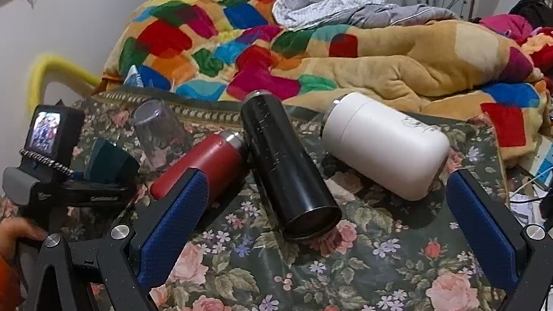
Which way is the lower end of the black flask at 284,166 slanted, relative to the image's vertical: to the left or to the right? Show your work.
Ends: lower 318,237; upper 253,93
Result: To the right.
